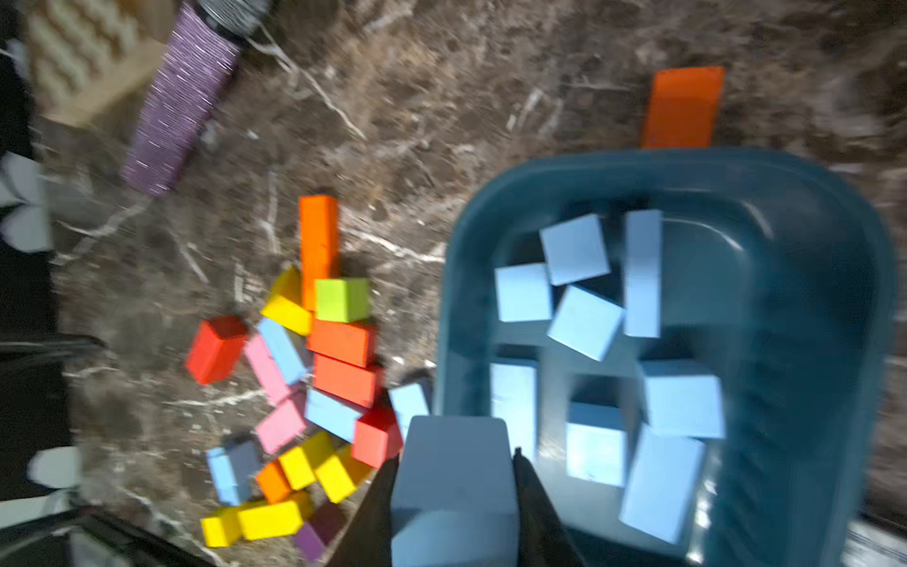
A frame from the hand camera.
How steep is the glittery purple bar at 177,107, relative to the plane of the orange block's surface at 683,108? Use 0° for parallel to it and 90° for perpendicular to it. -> 3°
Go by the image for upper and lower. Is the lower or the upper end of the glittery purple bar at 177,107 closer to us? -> The upper end
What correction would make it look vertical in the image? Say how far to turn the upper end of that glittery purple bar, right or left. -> Turn it 24° left
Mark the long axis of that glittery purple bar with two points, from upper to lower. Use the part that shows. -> 216,21 and 139,190
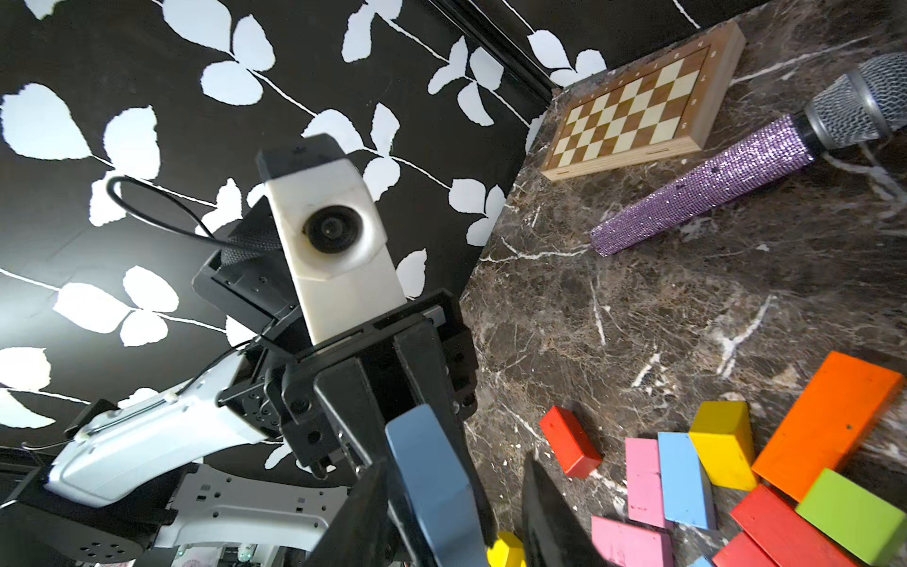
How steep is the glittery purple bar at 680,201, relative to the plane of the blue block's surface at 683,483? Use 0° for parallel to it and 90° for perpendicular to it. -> 3°
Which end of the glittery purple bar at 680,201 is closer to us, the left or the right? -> The right end
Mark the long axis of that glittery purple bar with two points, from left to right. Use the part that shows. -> 593,246 and 803,138
